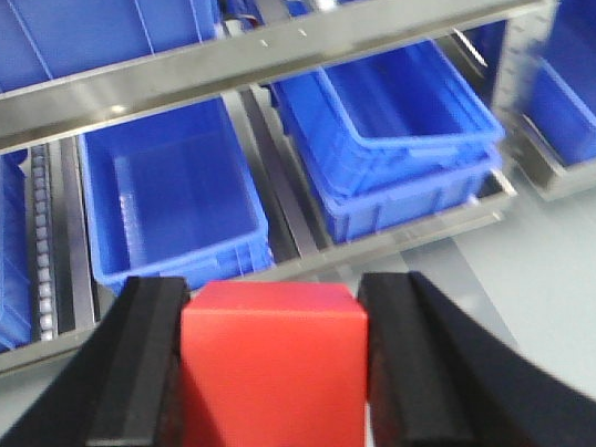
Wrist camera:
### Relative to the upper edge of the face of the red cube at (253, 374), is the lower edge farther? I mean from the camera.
yep

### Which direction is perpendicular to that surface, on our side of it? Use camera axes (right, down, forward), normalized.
(0.01, 0.27, -0.96)

